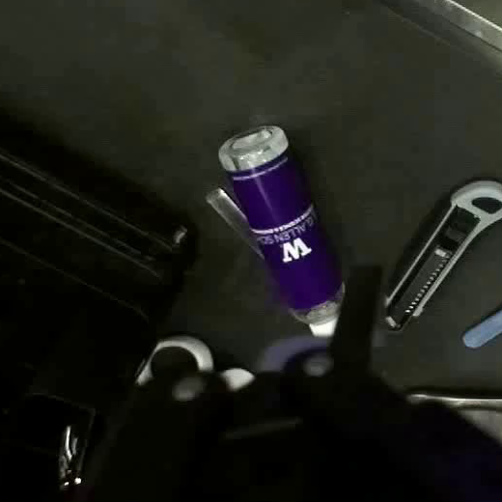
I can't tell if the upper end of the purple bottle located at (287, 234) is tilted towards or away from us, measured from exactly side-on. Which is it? Towards
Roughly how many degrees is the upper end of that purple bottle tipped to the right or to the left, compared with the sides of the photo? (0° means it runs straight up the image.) 24 degrees left
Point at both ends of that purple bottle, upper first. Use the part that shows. (243, 132) and (331, 333)
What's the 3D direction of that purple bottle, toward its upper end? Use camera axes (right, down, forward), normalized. x=-0.38, y=-0.82, z=-0.44
